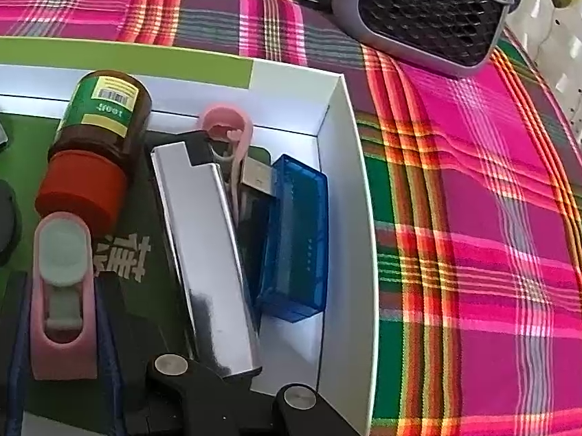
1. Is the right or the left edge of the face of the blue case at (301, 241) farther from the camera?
Right
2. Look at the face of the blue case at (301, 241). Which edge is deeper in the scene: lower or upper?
Upper
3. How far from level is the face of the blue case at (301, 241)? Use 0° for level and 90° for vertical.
12°
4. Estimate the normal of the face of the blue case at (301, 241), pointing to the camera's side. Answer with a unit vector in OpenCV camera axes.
[0.49, -0.46, -0.74]
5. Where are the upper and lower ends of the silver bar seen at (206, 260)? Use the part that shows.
(174, 141) and (231, 379)
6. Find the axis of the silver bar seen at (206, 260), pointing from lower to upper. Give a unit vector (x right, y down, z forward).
[-0.31, -0.94, 0.14]
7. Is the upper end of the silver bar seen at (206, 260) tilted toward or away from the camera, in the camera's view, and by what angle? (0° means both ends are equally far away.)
7° away
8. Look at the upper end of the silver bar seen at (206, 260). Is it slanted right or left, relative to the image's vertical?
Left
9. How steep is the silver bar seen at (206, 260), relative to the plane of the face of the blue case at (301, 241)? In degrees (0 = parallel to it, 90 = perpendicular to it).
10°
